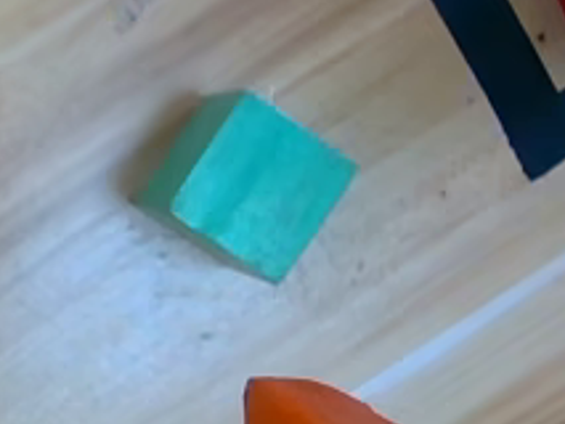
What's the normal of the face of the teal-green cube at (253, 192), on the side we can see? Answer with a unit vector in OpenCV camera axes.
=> (0.35, 0.04, -0.94)
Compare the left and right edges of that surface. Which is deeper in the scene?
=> Right
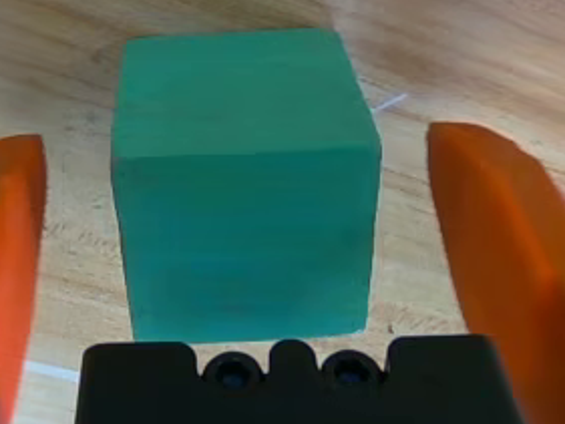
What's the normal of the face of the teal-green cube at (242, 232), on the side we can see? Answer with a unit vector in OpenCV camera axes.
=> (0.12, 0.58, -0.81)
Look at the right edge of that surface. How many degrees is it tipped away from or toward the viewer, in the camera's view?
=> 6° away
